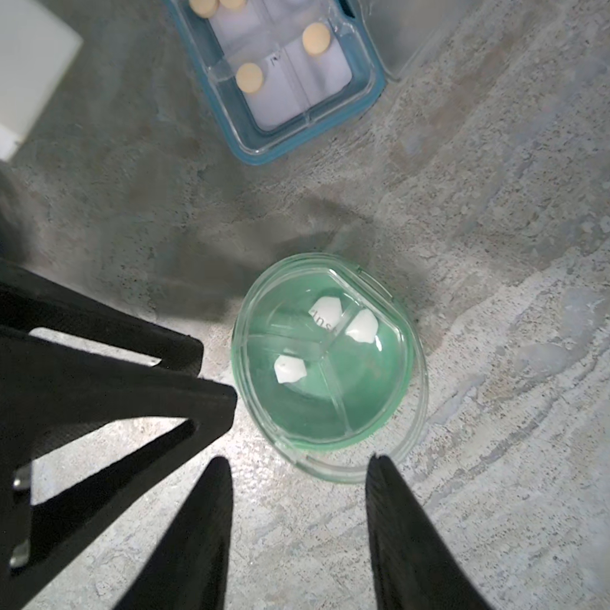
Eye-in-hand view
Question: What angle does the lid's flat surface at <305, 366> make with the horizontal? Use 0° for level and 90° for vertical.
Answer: 3 deg

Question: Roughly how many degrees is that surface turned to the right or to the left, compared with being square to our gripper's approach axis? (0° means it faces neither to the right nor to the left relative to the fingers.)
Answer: 1 deg to the left

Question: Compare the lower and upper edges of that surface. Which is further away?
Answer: The lower edge

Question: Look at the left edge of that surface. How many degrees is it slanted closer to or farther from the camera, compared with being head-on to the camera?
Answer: 1 deg closer to the camera

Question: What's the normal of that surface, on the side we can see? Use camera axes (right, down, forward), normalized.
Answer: x=0.02, y=0.18, z=-0.98

